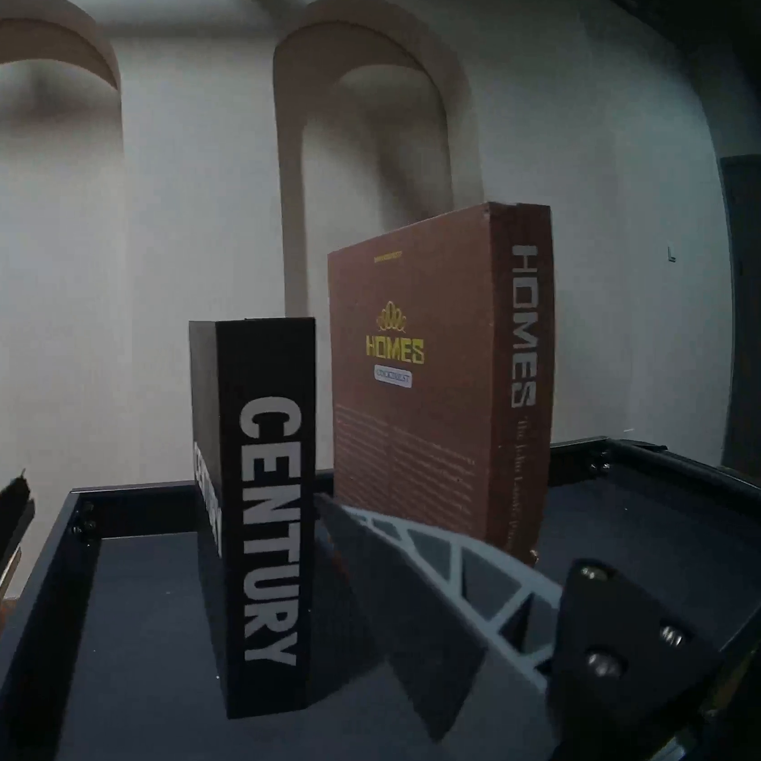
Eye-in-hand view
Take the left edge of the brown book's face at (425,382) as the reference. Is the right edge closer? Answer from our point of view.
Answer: yes
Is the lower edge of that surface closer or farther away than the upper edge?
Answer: farther away
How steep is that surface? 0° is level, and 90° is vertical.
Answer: 88°
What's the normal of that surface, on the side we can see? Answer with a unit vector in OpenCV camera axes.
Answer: [-0.85, 0.10, -0.52]
